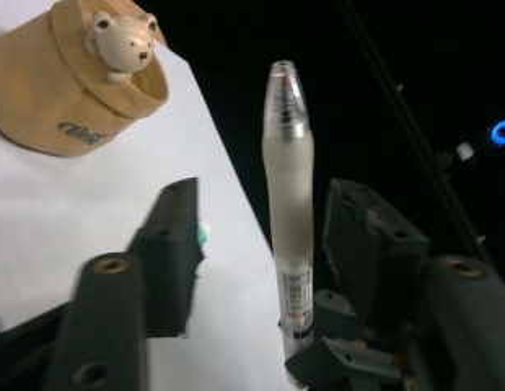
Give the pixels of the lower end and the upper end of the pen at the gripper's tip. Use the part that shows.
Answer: (298,357) and (282,61)
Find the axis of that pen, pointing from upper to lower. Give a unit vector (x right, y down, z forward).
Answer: (0.10, 0.80, 0.59)
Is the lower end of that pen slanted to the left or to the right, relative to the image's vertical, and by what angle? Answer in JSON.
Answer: {"direction": "right", "degrees": 3}
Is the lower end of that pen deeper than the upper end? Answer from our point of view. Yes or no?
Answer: yes
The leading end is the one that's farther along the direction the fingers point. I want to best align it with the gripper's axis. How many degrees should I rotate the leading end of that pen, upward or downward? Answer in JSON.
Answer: {"turn": "up", "degrees": 71}
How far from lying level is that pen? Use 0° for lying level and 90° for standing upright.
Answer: 24°
